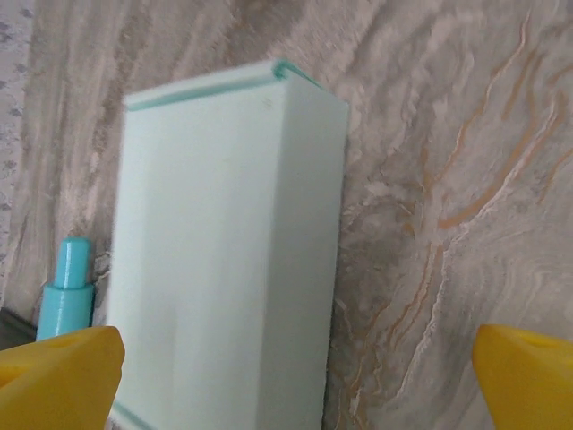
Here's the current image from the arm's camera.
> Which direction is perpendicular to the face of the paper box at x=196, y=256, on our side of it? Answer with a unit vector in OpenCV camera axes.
[-0.59, -0.04, -0.81]
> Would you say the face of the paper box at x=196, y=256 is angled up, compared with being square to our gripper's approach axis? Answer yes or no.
yes
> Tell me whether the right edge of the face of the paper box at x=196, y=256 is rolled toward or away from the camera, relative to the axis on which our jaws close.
toward the camera
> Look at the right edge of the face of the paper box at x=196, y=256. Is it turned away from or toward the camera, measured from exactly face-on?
toward the camera
